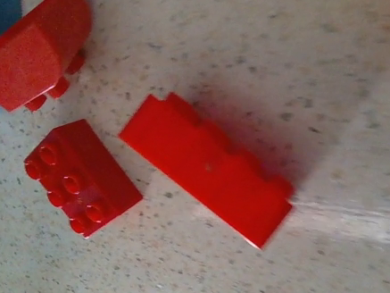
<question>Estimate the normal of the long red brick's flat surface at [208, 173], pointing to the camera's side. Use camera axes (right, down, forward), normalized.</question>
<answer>(-0.19, -0.10, -0.98)</answer>
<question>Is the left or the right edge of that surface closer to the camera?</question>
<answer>right</answer>
